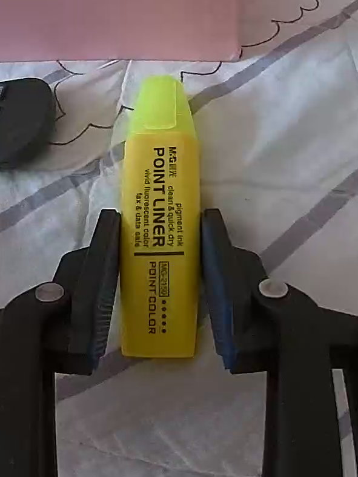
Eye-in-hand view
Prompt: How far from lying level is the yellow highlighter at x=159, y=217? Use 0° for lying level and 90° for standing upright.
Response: 8 deg.

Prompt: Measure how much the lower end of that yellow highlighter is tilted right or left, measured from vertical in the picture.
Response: 2 deg left.

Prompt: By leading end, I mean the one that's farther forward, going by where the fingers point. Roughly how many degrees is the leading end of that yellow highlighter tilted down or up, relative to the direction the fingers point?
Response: 45 deg up.

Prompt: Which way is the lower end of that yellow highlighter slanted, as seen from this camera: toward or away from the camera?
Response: Toward the camera.

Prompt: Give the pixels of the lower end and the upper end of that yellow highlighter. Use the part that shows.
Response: x=155, y=357 and x=163, y=75

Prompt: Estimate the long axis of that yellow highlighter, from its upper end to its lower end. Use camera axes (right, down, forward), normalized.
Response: [-0.01, 0.97, -0.23]

